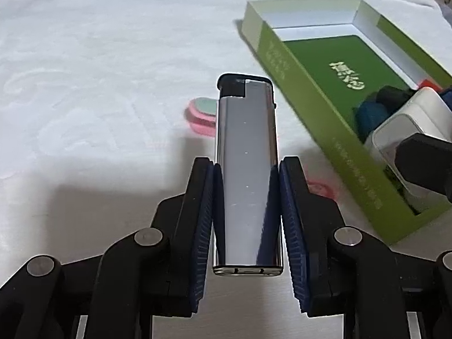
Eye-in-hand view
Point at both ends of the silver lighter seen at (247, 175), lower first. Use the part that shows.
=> (248, 276) and (246, 73)
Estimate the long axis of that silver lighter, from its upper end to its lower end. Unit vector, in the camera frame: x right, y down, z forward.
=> x=-0.02, y=0.88, z=-0.48
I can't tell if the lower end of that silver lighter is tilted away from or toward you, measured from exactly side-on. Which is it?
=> toward
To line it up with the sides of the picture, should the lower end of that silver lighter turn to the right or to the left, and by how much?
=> turn it left by 1°
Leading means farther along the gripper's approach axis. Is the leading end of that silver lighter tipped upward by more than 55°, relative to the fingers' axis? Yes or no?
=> no
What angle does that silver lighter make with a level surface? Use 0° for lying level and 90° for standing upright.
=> 8°
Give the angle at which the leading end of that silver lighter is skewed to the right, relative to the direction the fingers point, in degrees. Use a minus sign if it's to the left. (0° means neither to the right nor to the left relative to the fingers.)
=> 0
